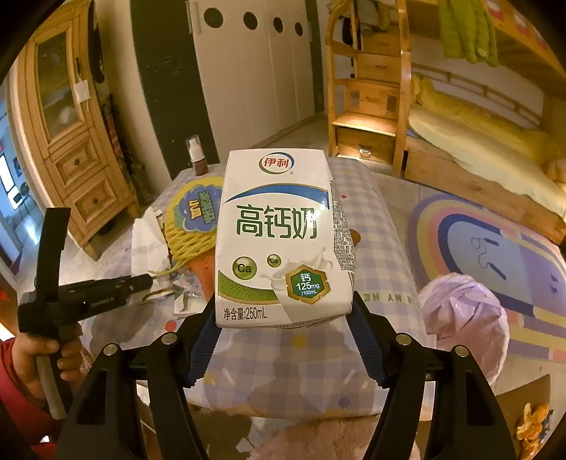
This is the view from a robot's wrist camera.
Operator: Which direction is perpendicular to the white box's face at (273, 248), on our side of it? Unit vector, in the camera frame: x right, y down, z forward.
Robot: (0.03, -0.42, -0.90)
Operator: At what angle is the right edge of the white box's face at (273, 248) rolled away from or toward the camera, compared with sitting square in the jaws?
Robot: Away by 2°.
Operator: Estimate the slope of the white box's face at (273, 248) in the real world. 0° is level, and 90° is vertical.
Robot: 25°.
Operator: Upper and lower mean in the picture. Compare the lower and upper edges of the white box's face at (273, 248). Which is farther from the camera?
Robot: Upper.
